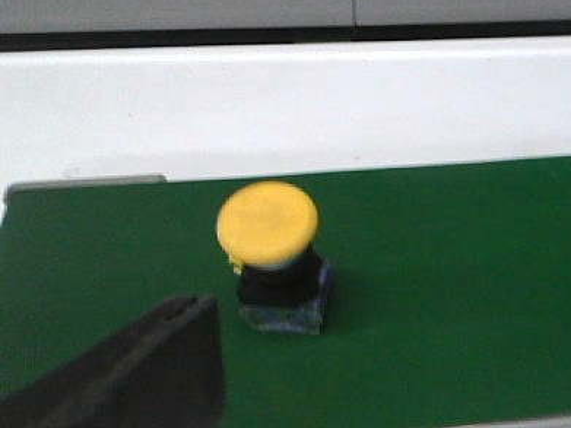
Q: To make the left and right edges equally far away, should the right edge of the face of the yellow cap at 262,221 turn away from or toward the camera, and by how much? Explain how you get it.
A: Normal (right, down, forward): [-0.07, -0.51, -0.86]
Result: turn it away from the camera by 6°
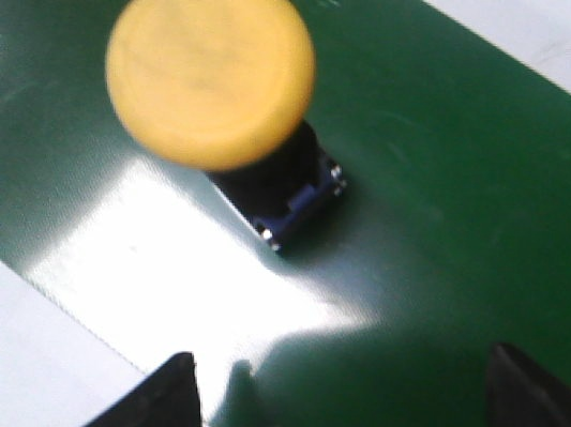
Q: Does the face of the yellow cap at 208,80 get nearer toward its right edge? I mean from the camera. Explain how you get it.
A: Normal (right, down, forward): [-0.09, -0.16, -0.98]
Result: yes
